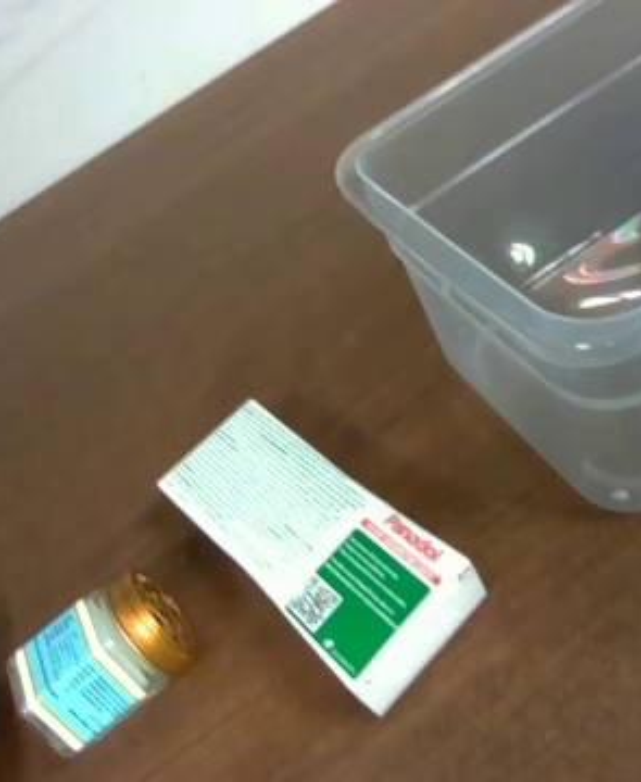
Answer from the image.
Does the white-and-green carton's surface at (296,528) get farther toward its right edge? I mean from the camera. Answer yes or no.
no
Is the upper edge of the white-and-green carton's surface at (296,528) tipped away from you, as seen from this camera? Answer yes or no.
yes
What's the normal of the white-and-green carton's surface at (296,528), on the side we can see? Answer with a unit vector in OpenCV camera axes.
[-0.38, -0.62, -0.69]
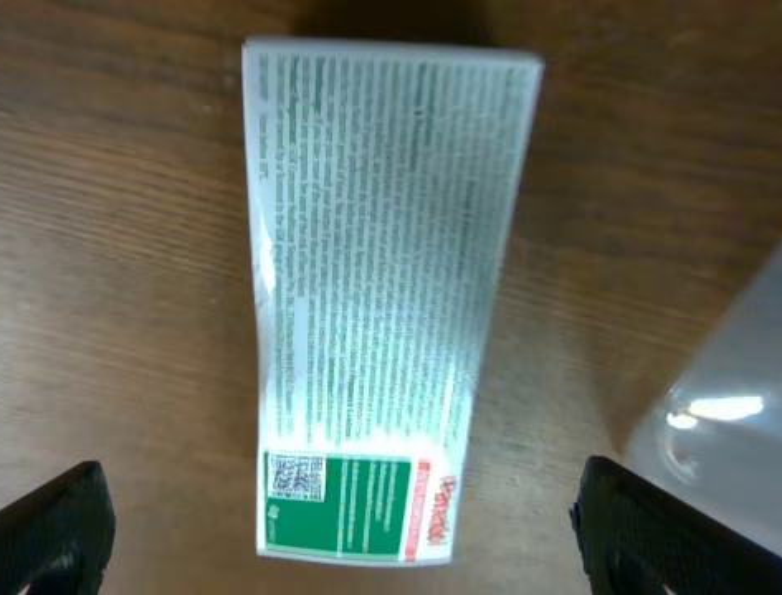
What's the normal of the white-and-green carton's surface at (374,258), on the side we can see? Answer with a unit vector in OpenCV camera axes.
[0.07, 0.38, -0.92]
